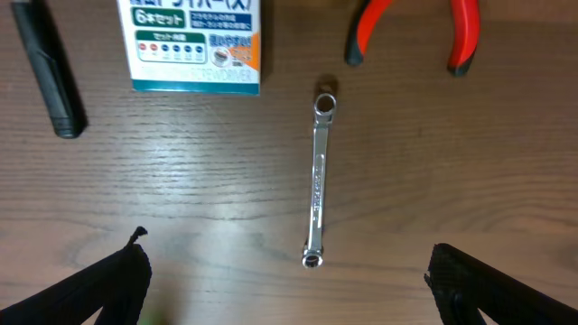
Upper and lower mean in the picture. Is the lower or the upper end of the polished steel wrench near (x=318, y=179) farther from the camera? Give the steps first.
Ends: upper (x=322, y=93); lower (x=313, y=268)
Axis, lower to upper (right, down, forward): [0.01, -0.92, -0.40]
Result: the lower end
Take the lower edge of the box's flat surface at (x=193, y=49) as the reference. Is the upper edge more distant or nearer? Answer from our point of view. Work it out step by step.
Normal (right, down, forward): [0.06, 0.49, -0.87]
Result: nearer
